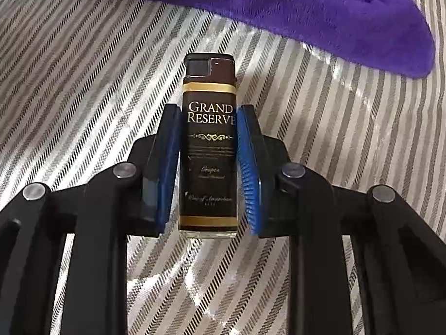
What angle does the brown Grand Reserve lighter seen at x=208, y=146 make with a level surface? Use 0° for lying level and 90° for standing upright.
3°

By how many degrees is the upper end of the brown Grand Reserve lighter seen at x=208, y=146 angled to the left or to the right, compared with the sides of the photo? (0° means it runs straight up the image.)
Right by 1°

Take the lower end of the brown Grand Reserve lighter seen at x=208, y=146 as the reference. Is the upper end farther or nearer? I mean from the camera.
Farther

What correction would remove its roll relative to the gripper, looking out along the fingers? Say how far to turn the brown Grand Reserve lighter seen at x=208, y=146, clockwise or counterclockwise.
Turn it CCW by 1°

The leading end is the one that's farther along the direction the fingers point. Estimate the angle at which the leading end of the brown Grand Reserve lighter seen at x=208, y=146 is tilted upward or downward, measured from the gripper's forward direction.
Up by 46°

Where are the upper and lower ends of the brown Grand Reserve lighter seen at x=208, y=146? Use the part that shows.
x=209, y=53 and x=207, y=237

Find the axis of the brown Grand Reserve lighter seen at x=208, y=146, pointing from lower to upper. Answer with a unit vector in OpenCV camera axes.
x=0.00, y=-1.00, z=0.08

